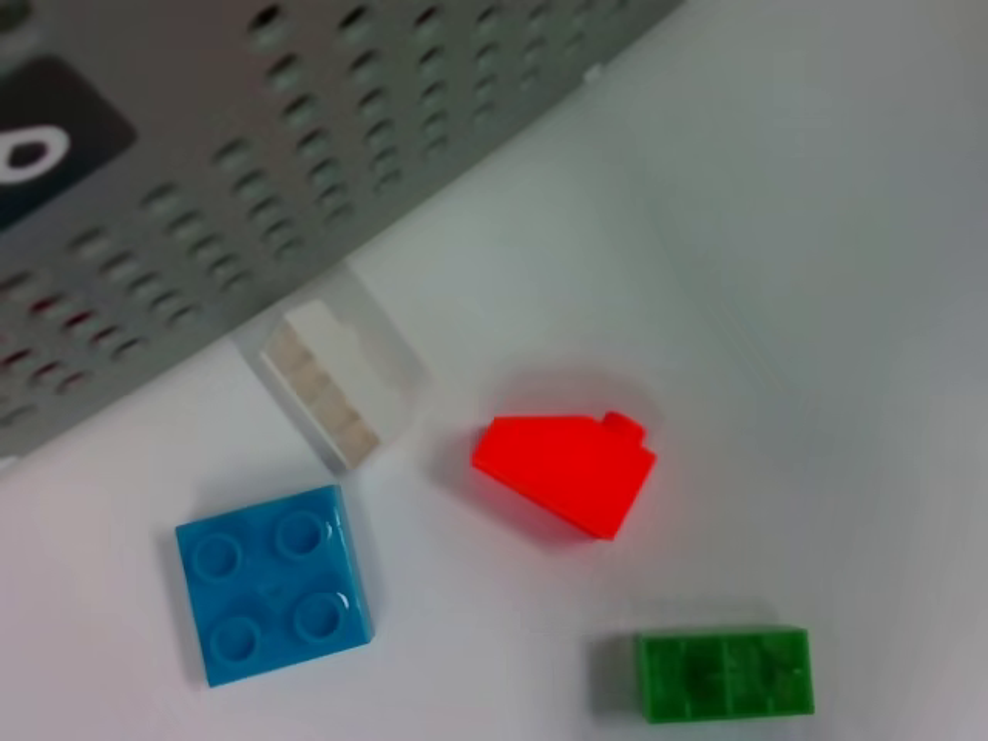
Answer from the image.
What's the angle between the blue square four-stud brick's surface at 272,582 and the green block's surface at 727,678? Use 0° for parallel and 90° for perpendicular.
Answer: 7 degrees
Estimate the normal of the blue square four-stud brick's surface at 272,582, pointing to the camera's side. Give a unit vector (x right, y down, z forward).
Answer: (0.04, -0.15, -0.99)
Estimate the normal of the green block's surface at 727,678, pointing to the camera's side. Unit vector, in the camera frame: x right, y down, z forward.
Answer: (-0.05, -0.24, -0.97)
